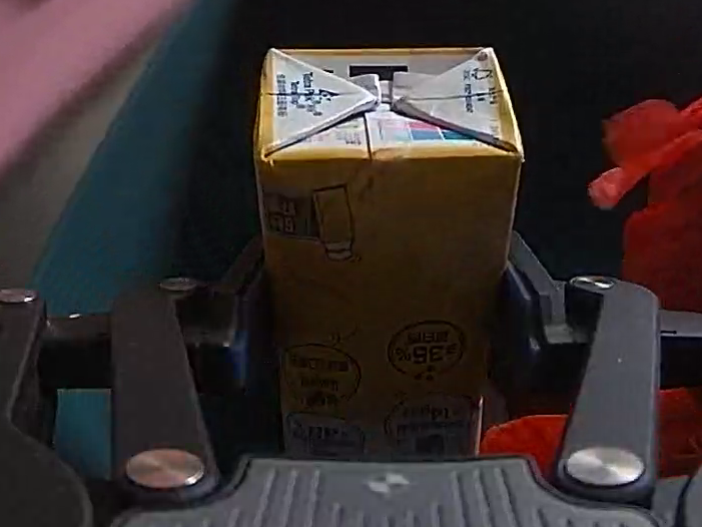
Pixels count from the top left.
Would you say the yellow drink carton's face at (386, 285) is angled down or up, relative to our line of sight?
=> Down.
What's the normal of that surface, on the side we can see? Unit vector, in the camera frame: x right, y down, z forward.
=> x=-0.02, y=0.59, z=-0.81
